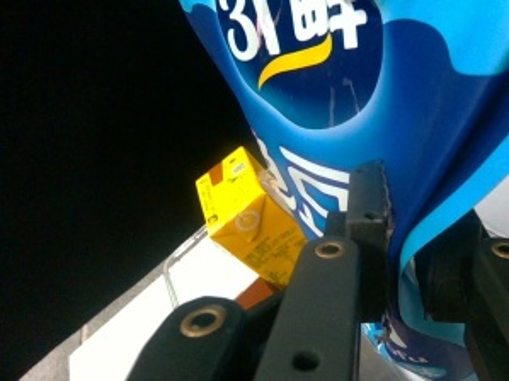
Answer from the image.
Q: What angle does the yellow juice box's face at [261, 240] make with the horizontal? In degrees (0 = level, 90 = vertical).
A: 89 degrees.
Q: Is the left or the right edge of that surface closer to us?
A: Left.
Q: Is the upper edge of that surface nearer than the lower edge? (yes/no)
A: Yes.
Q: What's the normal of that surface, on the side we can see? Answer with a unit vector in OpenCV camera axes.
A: x=0.25, y=0.47, z=-0.85
